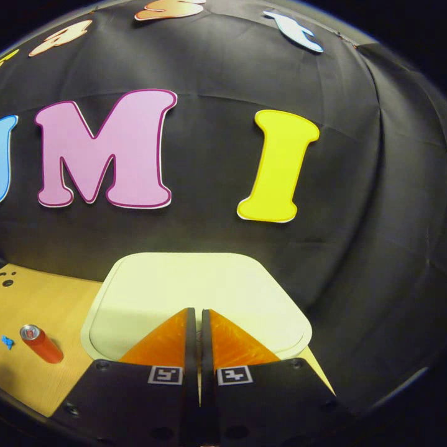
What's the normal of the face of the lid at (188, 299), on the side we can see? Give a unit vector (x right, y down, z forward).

[0.08, -0.96, -0.28]

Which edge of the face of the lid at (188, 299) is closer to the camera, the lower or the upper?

The lower edge.

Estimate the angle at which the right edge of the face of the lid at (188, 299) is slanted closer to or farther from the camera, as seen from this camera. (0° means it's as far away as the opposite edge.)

1 degree farther from the camera.

